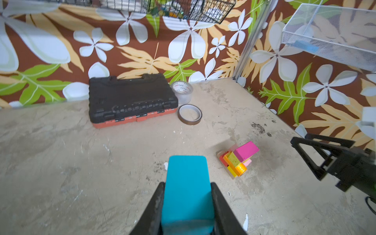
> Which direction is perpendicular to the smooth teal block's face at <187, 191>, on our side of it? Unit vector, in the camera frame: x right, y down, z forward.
(0.03, -0.83, -0.56)
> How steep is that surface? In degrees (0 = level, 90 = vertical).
14°.
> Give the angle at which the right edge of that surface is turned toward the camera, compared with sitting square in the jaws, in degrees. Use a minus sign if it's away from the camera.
-1
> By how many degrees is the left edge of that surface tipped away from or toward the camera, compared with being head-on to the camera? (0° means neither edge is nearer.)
2° toward.
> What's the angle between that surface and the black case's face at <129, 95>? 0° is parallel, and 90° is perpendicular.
13°.
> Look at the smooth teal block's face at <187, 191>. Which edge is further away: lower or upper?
Upper.
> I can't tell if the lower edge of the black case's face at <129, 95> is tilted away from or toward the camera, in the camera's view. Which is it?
Toward.
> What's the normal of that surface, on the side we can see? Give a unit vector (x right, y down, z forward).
(0.18, -0.71, -0.68)
